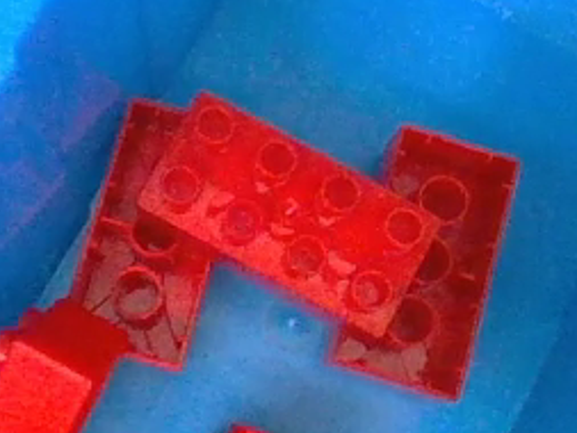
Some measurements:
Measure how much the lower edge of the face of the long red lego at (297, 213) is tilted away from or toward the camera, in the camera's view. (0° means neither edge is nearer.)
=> Toward by 7°
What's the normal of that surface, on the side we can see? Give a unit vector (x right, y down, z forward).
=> [0.11, -0.12, -0.99]
